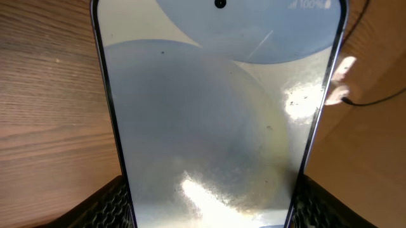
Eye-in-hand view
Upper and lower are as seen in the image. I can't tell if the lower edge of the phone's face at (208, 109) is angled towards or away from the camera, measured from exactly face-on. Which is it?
Away from the camera

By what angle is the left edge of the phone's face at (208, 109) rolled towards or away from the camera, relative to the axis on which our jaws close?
0 degrees

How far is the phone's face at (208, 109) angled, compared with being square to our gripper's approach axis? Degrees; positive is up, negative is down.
4

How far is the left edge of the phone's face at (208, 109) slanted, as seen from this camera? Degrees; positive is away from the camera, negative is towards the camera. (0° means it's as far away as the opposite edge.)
-2

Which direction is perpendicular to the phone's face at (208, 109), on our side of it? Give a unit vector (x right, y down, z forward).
[0.00, 0.38, -0.93]

